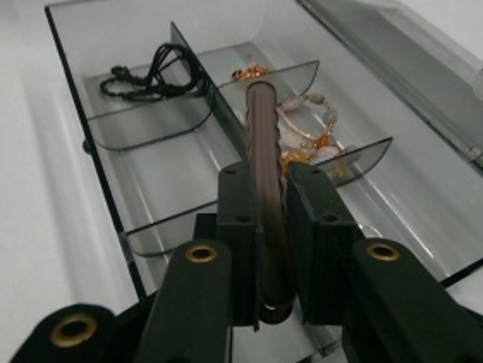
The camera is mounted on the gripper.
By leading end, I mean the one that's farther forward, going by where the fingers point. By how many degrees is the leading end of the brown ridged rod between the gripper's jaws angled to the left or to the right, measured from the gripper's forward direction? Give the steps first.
Ends: upper <257, 82>; lower <283, 315>
Axis, lower to upper (right, down, forward): x=-0.05, y=-0.83, z=0.55
Fingers: x=-0.02, y=-0.34, z=0.94
Result: 3° left
